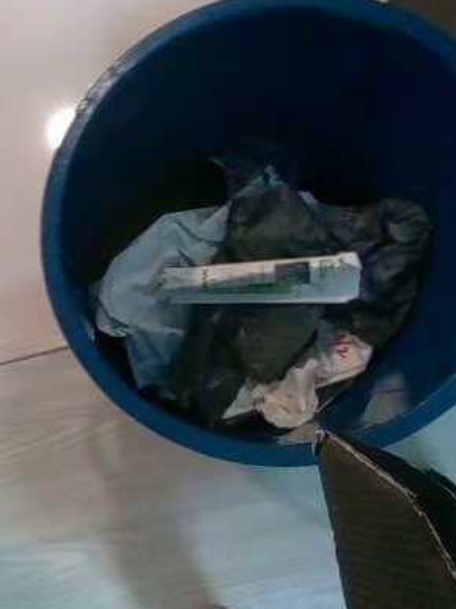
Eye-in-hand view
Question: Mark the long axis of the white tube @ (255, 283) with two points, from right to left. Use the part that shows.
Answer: (362, 278) and (157, 288)

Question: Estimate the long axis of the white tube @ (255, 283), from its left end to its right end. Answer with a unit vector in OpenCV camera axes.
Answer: (1.00, -0.02, -0.10)

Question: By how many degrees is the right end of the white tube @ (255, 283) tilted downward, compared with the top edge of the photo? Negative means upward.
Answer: -3

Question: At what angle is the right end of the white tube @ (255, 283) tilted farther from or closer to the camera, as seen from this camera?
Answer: closer by 3 degrees

